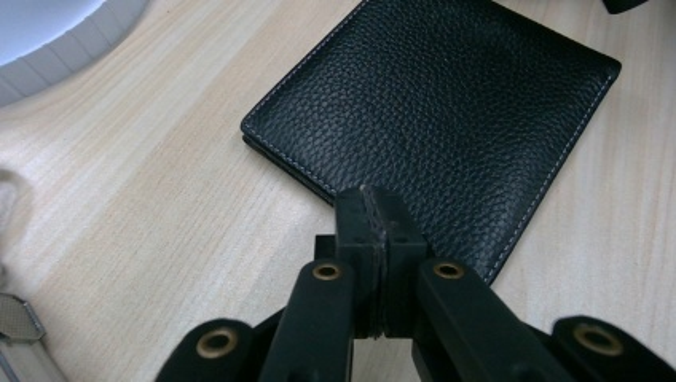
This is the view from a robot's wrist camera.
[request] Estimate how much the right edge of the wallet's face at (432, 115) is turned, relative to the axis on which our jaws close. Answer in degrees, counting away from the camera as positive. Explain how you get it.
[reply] Normal (right, down, forward): (-0.01, -0.37, -0.93)
Line between the fingertips: (1.00, 0.00, 0.00)
Result: -1
